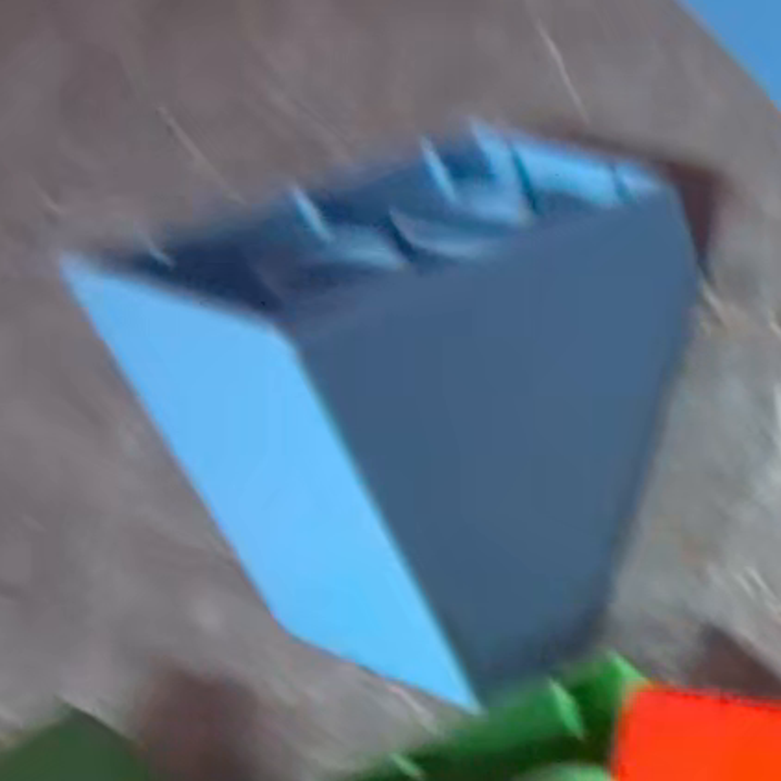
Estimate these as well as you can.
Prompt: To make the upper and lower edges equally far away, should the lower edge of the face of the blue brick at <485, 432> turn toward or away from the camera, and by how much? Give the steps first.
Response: Normal (right, down, forward): [0.55, 0.12, -0.82]
Result: Turn it 10 degrees toward the camera.

